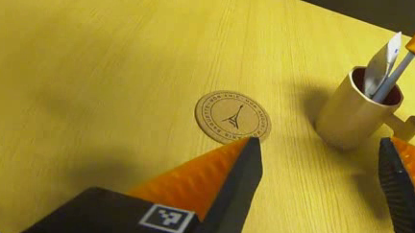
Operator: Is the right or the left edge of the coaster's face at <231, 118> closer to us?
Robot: left
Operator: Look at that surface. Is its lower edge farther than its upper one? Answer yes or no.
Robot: no
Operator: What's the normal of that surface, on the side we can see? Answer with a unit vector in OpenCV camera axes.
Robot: (0.23, -0.57, -0.79)
